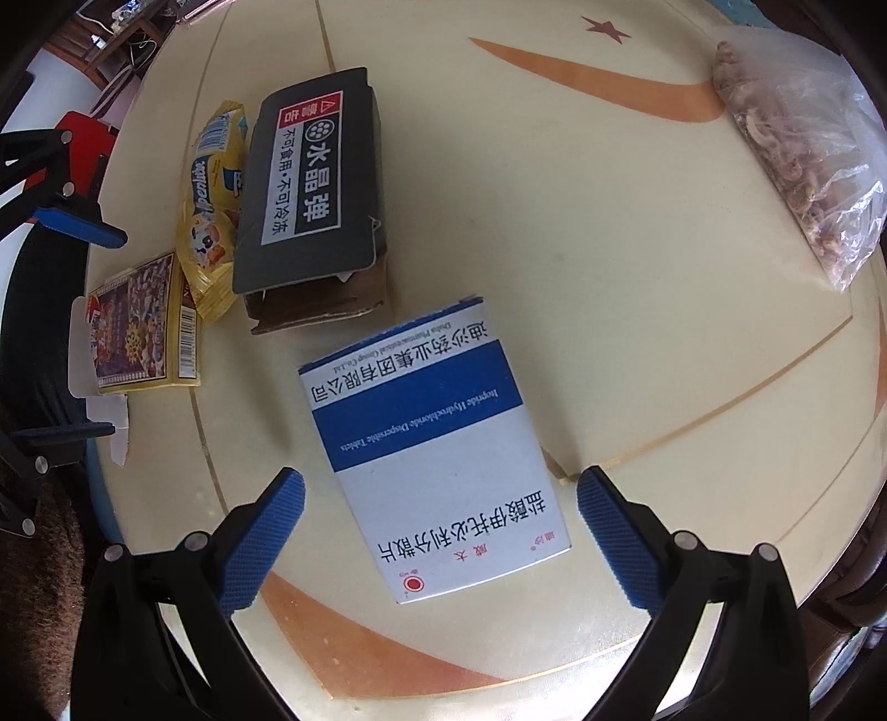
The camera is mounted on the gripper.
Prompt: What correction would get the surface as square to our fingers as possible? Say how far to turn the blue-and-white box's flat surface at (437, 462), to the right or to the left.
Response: Turn it 3° right

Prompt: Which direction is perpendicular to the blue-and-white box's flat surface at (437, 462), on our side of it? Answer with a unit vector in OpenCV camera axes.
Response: (-0.04, -0.07, -1.00)

